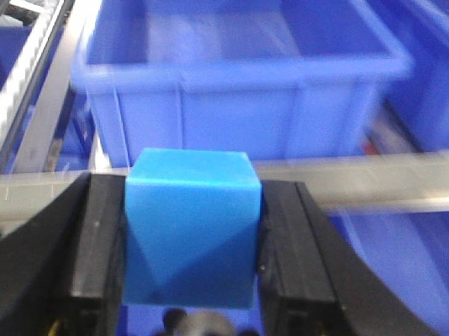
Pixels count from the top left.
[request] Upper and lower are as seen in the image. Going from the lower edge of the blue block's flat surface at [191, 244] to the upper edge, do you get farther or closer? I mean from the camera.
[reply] Closer.
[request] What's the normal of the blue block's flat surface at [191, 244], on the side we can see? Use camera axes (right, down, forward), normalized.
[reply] x=0.09, y=0.47, z=-0.88
